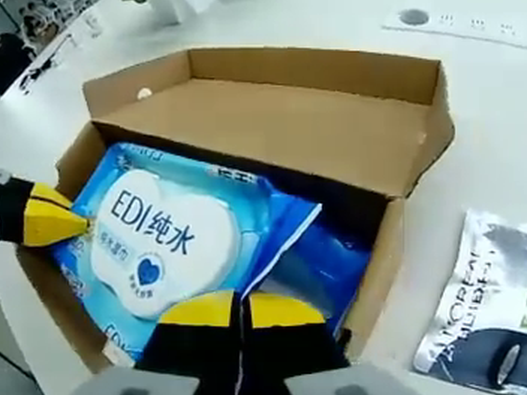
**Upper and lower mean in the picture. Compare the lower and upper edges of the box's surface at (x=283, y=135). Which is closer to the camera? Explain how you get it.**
Normal (right, down, forward): x=-0.07, y=-0.83, z=-0.56
Result: The lower edge.

